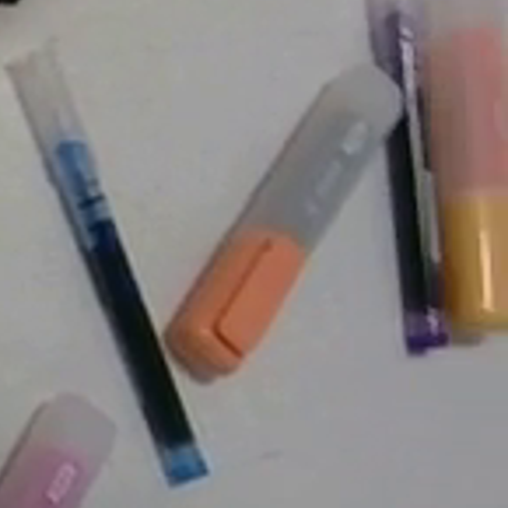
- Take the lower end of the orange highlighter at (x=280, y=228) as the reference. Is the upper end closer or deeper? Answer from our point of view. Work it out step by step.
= Ends: upper (x=380, y=68); lower (x=190, y=373)
Axis, lower to upper (right, down, forward): [0.35, -0.70, 0.63]
Result: deeper
